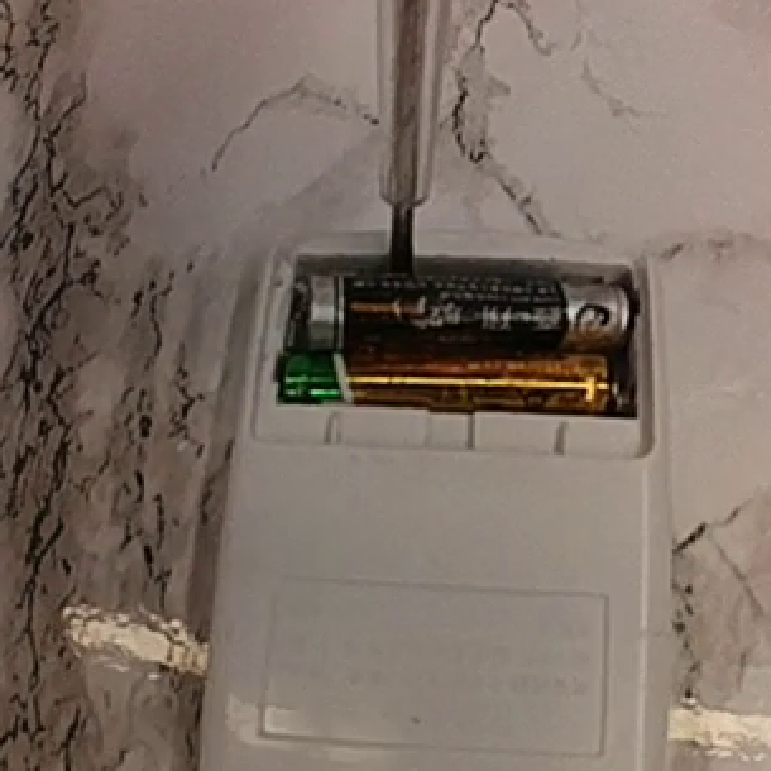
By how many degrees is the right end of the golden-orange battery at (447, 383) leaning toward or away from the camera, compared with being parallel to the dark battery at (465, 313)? toward the camera by 3°
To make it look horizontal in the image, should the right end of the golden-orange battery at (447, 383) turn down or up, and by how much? turn it up by 2°
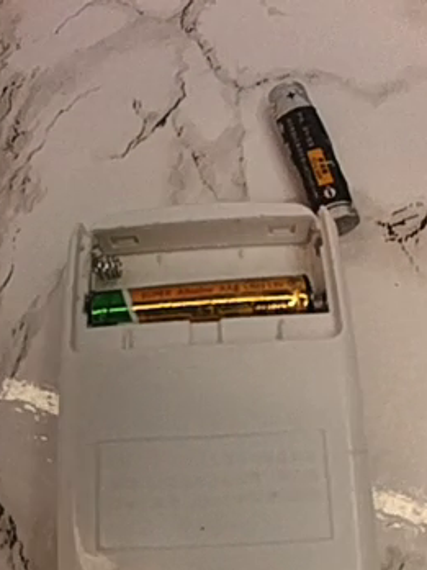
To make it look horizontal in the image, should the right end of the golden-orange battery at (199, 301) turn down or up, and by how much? turn it down by 4°
